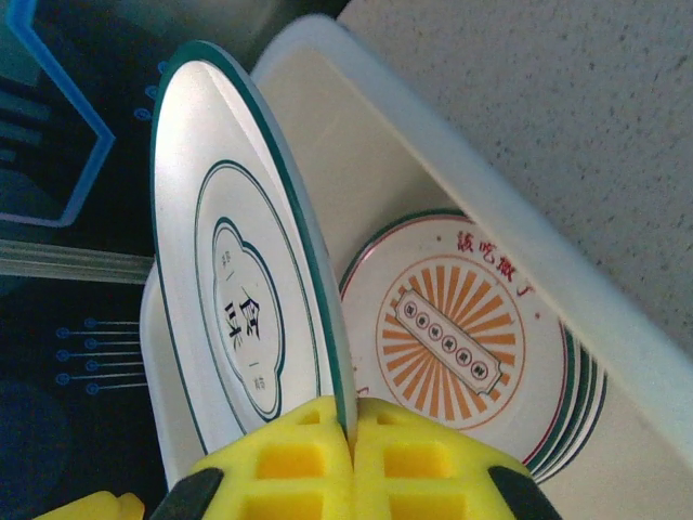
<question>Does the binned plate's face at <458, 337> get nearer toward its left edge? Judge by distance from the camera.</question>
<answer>nope</answer>
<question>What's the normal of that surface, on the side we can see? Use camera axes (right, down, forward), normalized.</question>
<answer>[-0.74, -0.06, -0.67]</answer>
